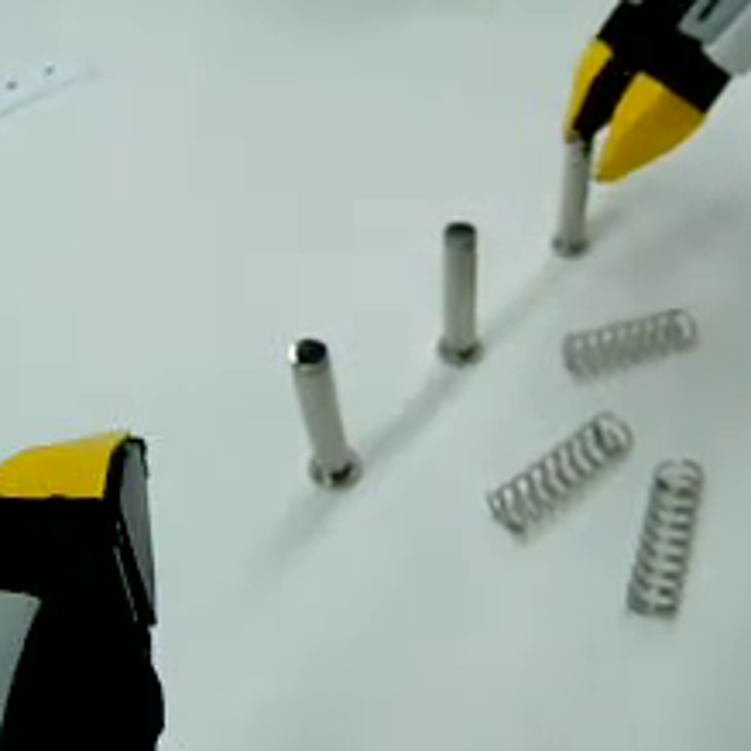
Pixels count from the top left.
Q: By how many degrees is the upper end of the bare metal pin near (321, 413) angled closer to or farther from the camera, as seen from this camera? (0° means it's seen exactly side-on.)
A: closer by 52 deg
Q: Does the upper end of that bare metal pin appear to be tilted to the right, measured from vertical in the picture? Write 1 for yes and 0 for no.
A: 0
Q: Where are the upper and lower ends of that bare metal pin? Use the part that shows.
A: (305, 340) and (339, 486)
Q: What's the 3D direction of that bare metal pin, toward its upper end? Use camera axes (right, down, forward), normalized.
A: [-0.07, -0.66, -0.75]
